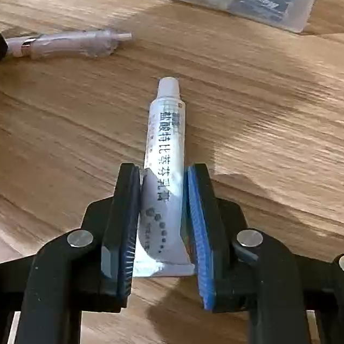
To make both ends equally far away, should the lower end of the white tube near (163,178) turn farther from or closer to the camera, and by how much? turn it farther from the camera by 29°
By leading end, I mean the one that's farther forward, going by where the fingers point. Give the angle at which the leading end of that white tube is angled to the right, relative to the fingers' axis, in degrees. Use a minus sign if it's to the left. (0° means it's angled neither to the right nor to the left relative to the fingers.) 4
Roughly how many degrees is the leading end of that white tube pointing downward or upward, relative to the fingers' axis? up by 35°
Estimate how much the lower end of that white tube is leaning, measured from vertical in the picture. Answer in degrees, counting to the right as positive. -3
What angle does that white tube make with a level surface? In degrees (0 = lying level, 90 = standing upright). 3°
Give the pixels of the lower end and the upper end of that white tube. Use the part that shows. (158,277) and (168,77)
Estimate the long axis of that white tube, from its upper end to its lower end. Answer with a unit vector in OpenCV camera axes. x=-0.03, y=0.89, z=-0.46
